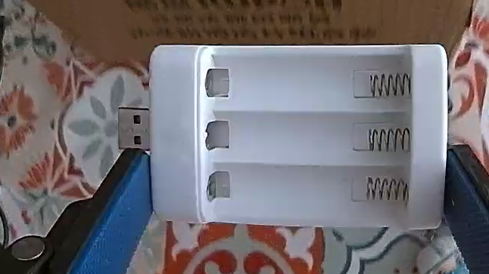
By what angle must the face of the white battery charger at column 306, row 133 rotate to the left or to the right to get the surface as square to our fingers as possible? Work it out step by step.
Normal (right, down, forward): (-0.21, 0.13, -0.97)
Fingers: (0.10, -0.47, 0.88)
Result: Turn it 6° to the right
